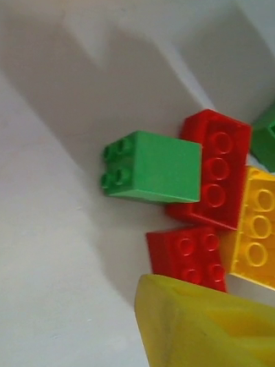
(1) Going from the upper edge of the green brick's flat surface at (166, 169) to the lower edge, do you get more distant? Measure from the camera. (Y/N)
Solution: N
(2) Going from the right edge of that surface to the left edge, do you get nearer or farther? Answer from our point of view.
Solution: Nearer.
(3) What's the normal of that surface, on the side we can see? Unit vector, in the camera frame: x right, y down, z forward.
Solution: [0.52, -0.14, -0.84]
